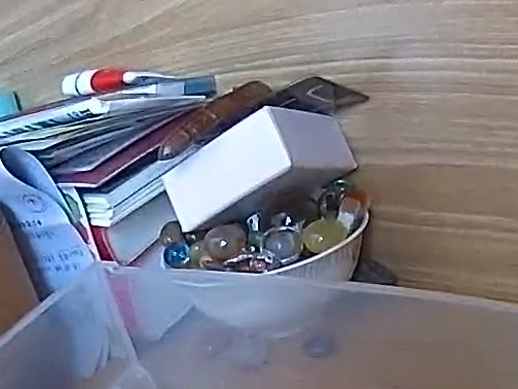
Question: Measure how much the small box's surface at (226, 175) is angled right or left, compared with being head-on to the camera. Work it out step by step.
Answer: Normal (right, down, forward): [-0.50, 0.13, -0.85]
Result: left by 33 deg

